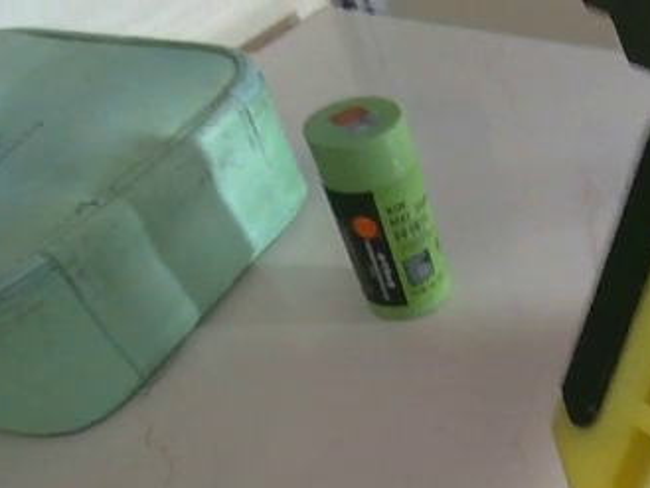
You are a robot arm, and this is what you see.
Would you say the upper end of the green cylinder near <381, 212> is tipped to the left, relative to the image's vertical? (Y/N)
Y
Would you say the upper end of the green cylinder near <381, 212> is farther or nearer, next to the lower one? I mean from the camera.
nearer
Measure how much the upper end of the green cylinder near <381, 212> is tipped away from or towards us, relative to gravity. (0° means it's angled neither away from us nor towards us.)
3° away from us
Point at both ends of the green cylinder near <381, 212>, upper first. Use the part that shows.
<342, 100> and <416, 315>
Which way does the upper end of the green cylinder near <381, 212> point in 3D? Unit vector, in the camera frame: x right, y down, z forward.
(-0.31, -0.82, -0.48)
